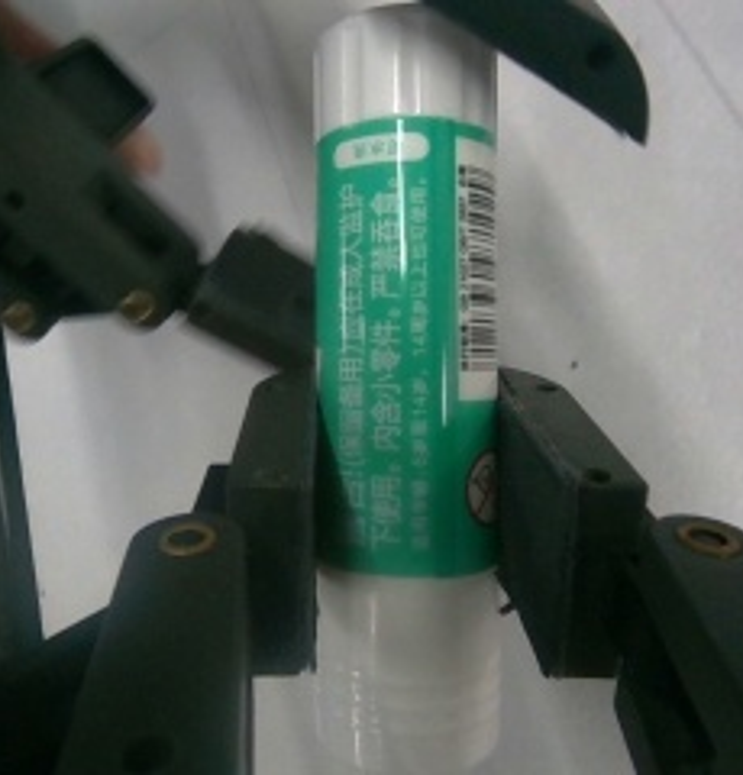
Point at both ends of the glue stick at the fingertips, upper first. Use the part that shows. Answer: (397, 7) and (399, 773)
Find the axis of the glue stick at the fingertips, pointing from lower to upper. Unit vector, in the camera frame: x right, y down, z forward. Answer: x=-0.01, y=-0.99, z=-0.10
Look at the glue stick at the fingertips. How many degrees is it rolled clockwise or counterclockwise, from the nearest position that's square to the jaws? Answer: 1° counterclockwise.
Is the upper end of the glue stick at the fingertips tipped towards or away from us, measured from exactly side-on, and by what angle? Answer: 8° towards us.
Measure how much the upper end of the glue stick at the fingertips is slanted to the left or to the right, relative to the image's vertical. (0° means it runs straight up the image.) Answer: 0°.
